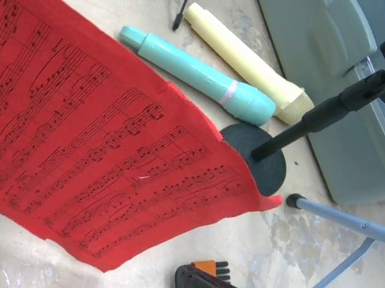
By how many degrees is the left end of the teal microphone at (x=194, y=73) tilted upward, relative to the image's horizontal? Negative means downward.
30

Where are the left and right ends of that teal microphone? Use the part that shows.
(x=121, y=30) and (x=270, y=117)

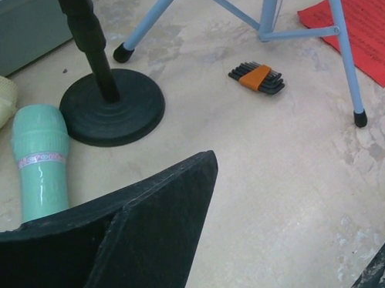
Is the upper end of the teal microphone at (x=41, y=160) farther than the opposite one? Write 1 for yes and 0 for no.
1

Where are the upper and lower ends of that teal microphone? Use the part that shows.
(x=37, y=104) and (x=46, y=217)

